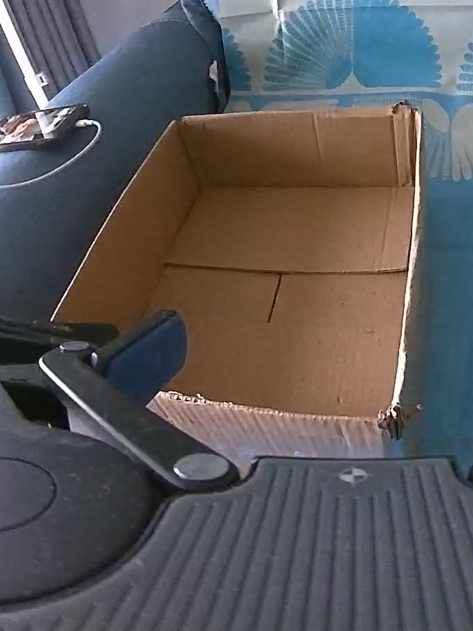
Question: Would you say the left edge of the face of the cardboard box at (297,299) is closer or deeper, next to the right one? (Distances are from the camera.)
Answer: Deeper

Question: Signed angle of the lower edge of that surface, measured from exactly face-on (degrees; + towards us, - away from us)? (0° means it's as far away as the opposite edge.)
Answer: 39

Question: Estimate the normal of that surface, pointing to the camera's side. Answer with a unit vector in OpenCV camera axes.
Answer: x=-0.29, y=-0.59, z=-0.75

